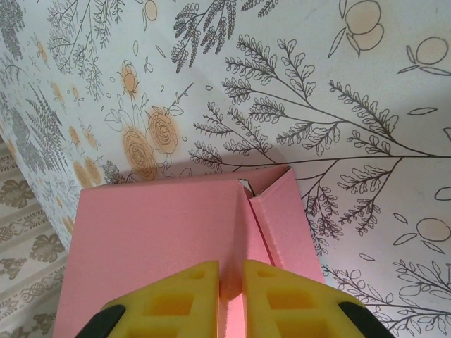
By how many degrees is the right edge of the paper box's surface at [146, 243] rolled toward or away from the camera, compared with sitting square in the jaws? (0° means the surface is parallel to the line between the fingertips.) toward the camera by 45 degrees
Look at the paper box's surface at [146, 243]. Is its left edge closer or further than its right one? further
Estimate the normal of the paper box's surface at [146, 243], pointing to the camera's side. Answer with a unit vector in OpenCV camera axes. (-0.71, -0.17, -0.68)
